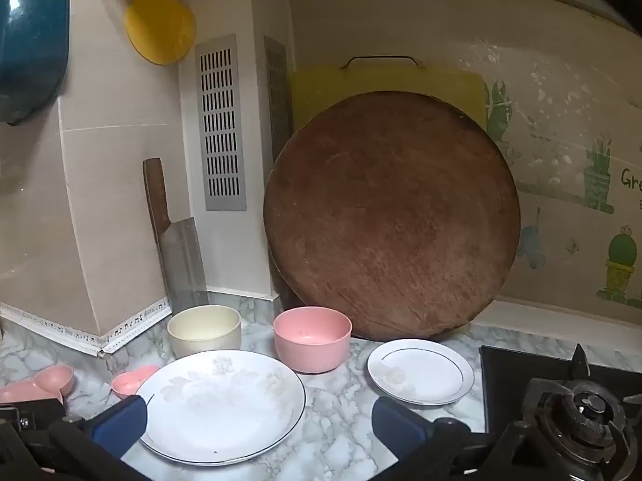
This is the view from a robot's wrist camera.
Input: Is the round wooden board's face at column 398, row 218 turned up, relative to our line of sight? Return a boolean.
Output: false
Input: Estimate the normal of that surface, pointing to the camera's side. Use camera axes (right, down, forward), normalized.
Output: x=-0.20, y=0.29, z=-0.94
